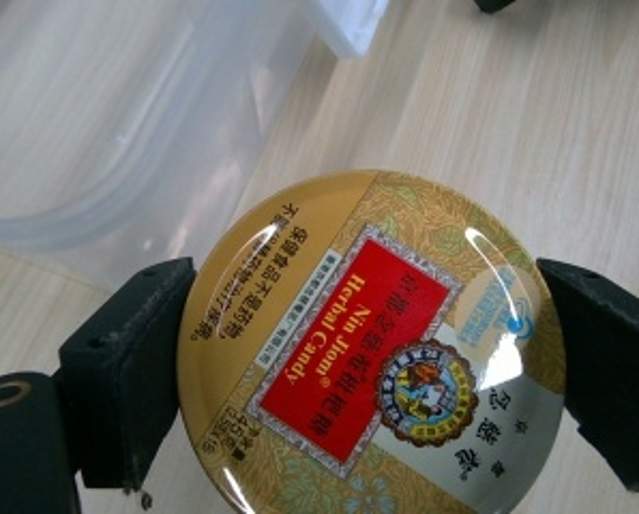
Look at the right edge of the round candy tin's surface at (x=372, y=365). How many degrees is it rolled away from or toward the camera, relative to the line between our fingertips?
Away from the camera by 1°.
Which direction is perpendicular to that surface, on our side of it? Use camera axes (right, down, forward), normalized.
x=0.01, y=-0.16, z=-0.99
